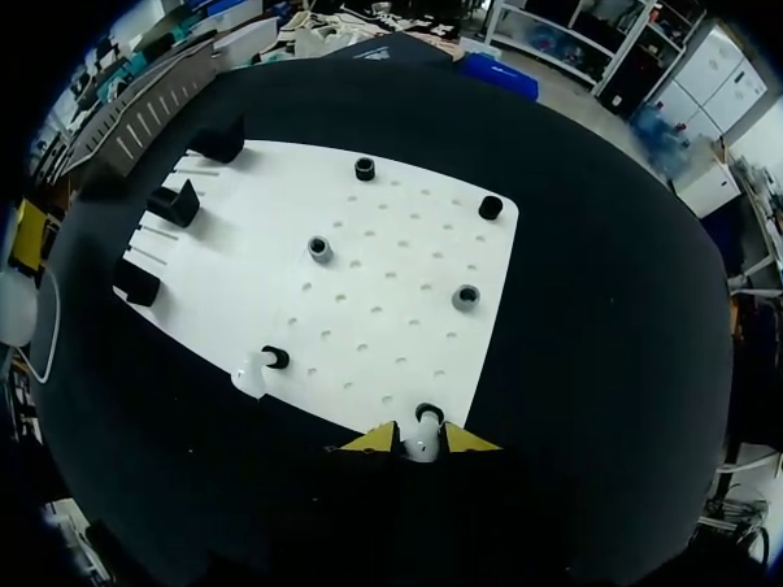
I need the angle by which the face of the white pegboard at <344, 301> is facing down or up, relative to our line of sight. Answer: up by 16°
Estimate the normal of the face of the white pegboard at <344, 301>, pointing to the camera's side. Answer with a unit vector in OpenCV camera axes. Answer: [-0.01, -0.30, -0.95]
